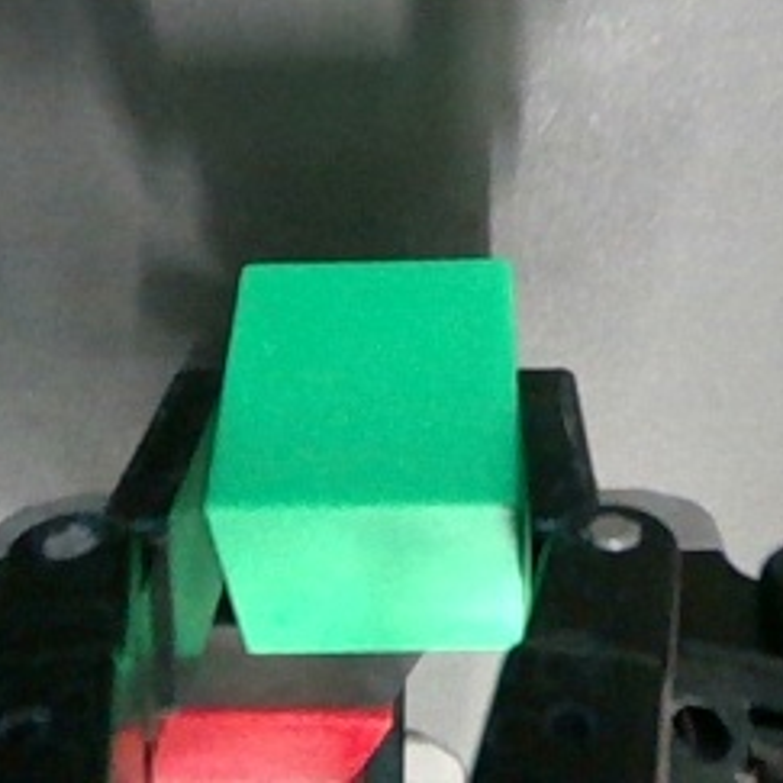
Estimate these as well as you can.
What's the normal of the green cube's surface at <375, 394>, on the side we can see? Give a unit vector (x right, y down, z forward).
(-0.04, -0.57, -0.82)
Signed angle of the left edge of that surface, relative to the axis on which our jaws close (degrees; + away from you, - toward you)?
-1
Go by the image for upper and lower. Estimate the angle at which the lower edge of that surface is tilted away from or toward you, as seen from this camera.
34° toward
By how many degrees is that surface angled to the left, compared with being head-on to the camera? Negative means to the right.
4
